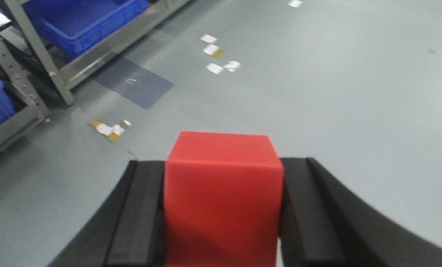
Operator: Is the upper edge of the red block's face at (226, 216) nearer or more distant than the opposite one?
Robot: nearer
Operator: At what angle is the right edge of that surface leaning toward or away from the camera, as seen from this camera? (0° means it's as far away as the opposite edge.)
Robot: 3° away
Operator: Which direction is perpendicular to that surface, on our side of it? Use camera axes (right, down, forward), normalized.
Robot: [0.03, 0.40, -0.92]
